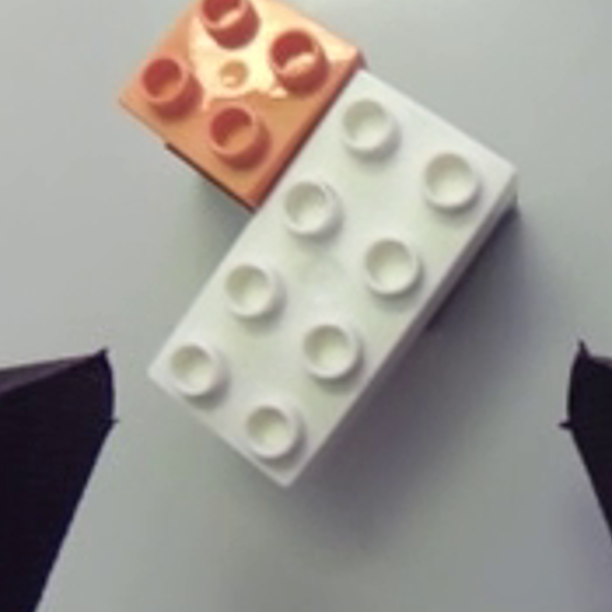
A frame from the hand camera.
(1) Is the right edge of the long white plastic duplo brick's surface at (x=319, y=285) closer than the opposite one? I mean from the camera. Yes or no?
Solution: Yes.
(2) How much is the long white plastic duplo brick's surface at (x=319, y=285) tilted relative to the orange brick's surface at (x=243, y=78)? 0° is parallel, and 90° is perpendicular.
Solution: 1 degree.
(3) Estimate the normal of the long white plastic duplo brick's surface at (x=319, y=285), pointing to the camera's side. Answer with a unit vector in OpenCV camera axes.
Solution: x=-0.18, y=-0.01, z=-0.98
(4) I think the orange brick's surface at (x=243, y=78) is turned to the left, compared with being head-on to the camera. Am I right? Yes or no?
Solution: Yes.
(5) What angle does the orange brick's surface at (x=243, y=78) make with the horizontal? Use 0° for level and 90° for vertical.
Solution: 5 degrees.
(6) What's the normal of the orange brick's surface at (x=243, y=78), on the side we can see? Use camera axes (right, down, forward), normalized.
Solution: x=-0.17, y=-0.03, z=-0.99
